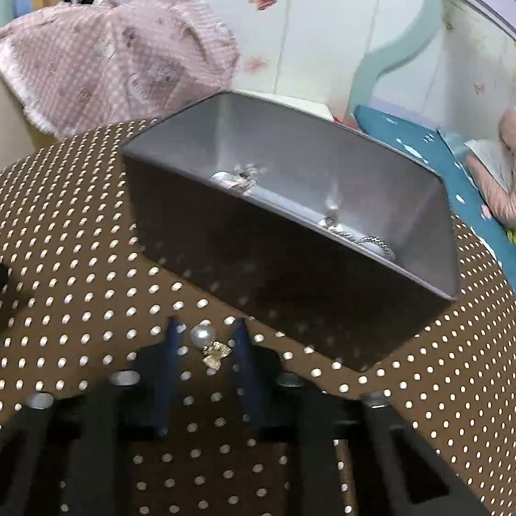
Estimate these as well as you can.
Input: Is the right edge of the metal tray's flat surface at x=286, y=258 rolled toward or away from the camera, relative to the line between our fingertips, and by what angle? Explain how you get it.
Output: Normal (right, down, forward): x=-0.43, y=0.65, z=-0.62
Line between the fingertips: x=0.98, y=0.00, z=0.18
Result: Toward the camera by 33°
